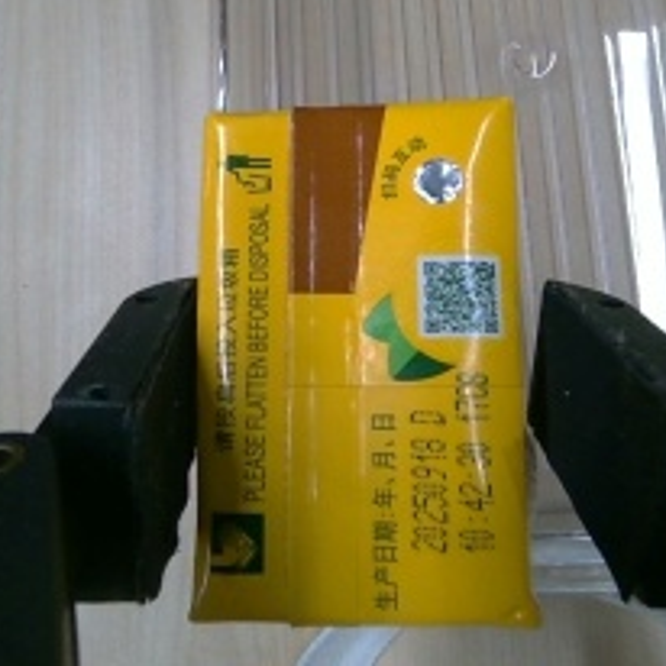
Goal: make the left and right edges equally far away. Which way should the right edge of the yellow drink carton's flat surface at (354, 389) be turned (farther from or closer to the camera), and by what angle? turn it 2° farther from the camera
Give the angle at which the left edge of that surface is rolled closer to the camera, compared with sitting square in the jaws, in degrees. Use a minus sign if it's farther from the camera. -7
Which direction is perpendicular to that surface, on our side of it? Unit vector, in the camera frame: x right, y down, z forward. x=-0.07, y=-0.08, z=-0.99
